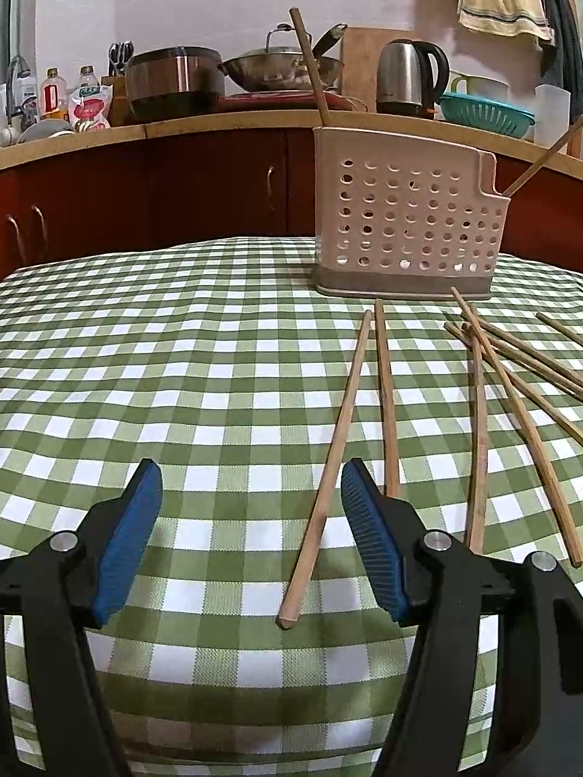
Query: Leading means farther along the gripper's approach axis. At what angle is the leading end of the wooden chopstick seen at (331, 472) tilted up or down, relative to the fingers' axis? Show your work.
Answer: Ends: upper (367, 310); lower (283, 628)
Axis, lower to upper (right, down, forward): x=0.25, y=-0.59, z=0.77
Fingers: x=-0.11, y=-0.30, z=0.95
Result: up by 21°
